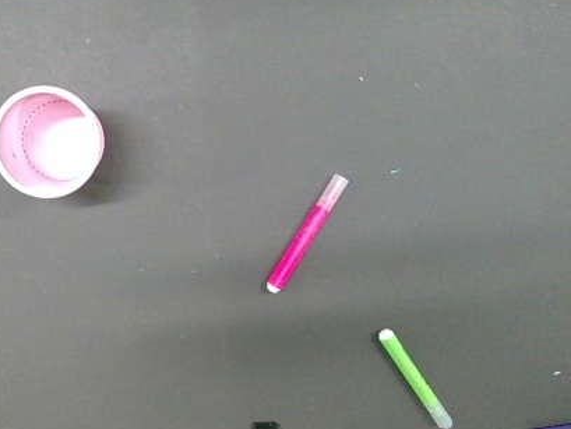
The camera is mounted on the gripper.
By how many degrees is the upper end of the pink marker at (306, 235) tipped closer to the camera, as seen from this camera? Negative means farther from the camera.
-2
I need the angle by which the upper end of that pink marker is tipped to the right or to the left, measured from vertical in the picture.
32 degrees right.
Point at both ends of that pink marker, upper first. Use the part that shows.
(343, 176) and (270, 291)
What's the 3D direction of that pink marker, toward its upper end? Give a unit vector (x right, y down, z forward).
[0.51, -0.86, 0.05]
